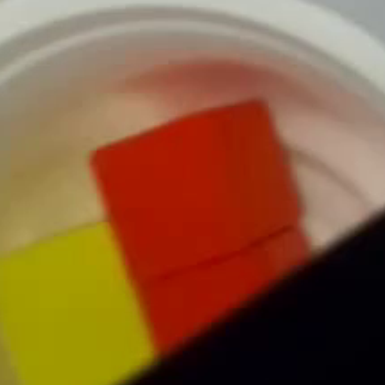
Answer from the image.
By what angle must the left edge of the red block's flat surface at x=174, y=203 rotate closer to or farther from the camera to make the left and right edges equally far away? turn it 13° closer to the camera
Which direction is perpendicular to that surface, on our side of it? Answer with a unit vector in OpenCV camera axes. x=-0.21, y=-0.08, z=-0.97
